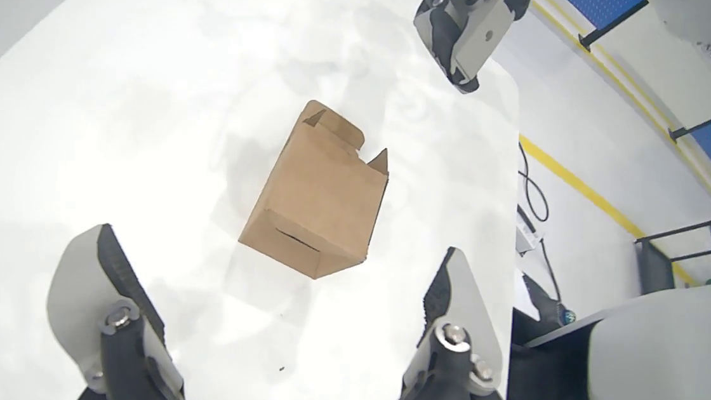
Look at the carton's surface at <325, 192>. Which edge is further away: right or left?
right
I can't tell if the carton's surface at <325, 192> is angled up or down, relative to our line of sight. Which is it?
up
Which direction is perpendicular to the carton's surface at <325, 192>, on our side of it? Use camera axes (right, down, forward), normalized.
(0.55, -0.35, -0.76)
